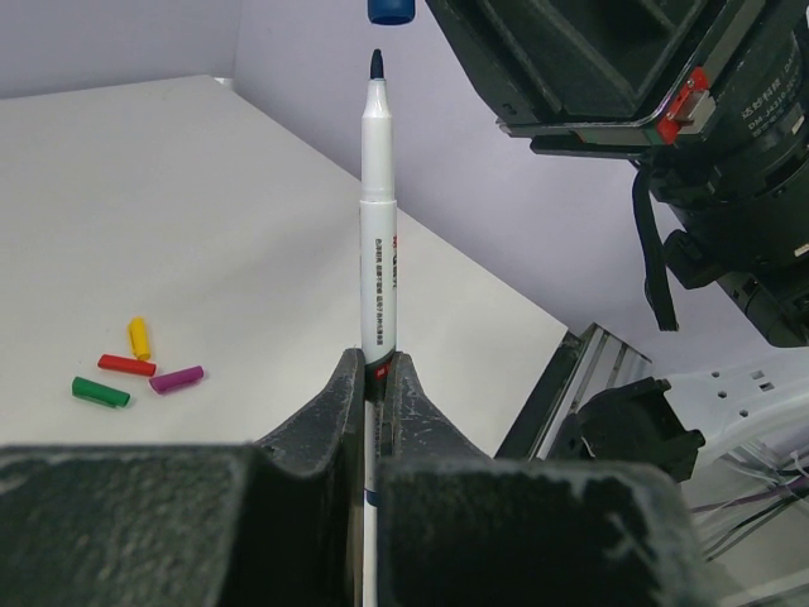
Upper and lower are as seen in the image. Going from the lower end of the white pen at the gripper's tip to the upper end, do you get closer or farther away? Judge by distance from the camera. Closer
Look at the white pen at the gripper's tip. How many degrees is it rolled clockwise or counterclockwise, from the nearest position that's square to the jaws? 1 degree clockwise
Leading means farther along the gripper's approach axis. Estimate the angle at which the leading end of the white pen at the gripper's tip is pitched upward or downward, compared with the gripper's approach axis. 60 degrees upward
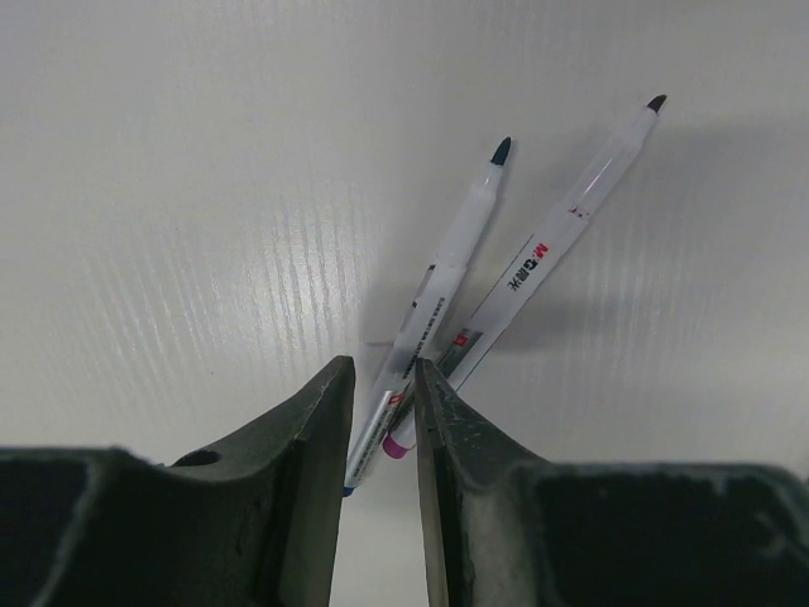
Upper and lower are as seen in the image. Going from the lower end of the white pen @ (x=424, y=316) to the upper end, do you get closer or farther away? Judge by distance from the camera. Closer
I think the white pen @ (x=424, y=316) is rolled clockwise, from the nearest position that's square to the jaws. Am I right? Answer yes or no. Yes
